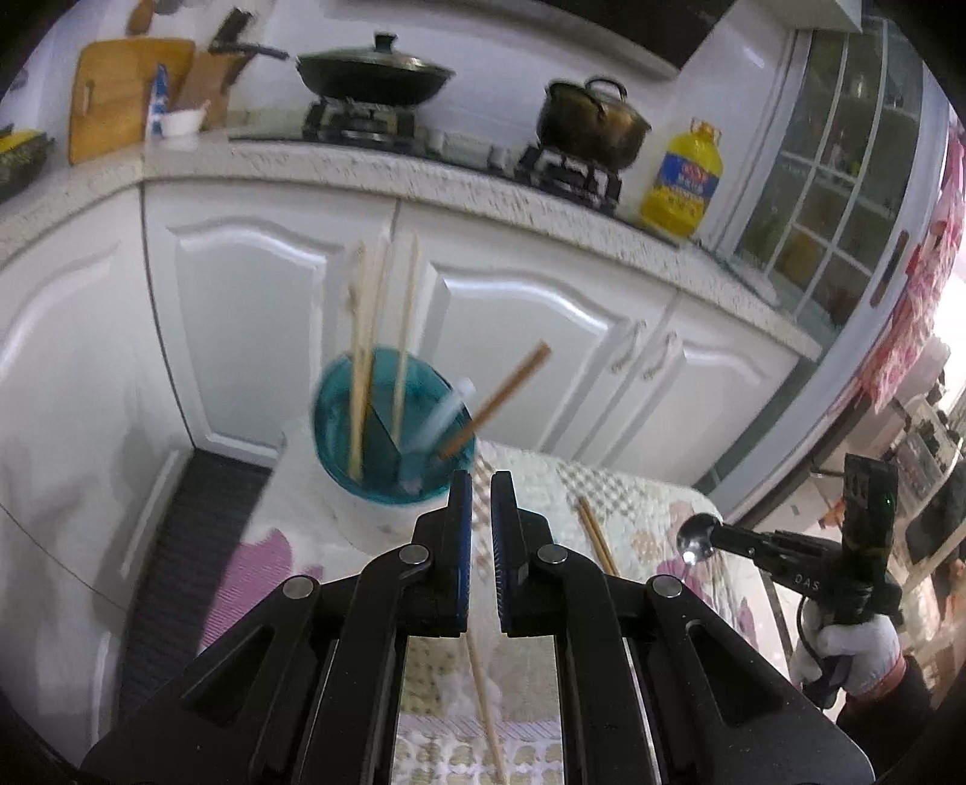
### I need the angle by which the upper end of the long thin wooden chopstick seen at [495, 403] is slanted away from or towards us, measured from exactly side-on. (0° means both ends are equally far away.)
towards us by 7°

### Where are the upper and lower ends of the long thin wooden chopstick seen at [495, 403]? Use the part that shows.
[548, 346] and [441, 459]

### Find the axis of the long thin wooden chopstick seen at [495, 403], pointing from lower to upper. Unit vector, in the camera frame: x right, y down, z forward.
(0.68, -0.73, -0.11)

